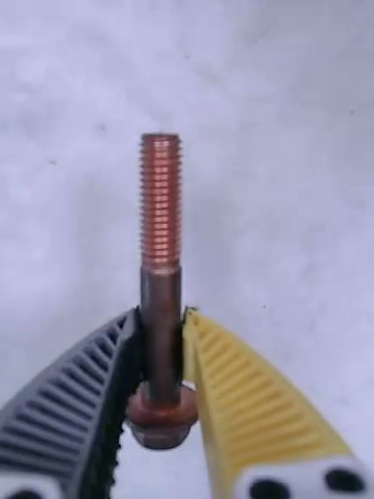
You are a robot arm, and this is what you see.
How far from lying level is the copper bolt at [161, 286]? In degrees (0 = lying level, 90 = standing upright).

9°.

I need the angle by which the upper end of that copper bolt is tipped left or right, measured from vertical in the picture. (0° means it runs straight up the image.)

0°.

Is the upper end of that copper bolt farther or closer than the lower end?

Closer.

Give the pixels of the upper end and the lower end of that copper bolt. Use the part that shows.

[160, 133] and [161, 448]

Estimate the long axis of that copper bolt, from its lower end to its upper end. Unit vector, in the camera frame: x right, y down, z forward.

[0.01, -0.96, -0.28]

